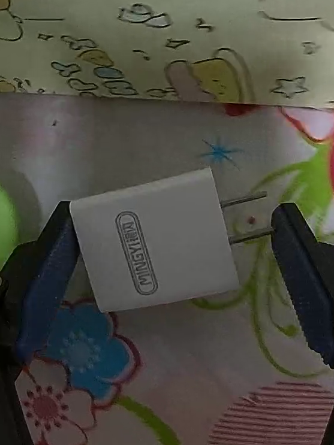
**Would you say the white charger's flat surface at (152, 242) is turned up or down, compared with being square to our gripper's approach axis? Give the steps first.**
Normal (right, down, forward): x=-0.07, y=0.07, z=-1.00
Fingers: x=0.03, y=-0.52, z=0.85
Result: up

